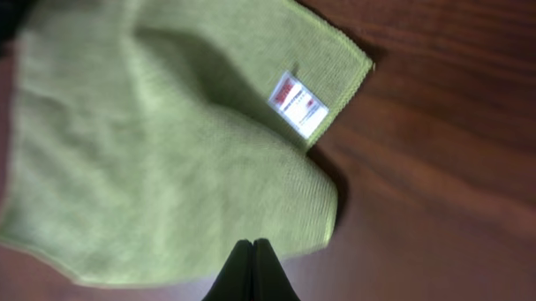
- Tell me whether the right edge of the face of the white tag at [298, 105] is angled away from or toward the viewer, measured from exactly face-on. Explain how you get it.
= Normal (right, down, forward): x=-0.28, y=0.14, z=-0.95
Result: toward
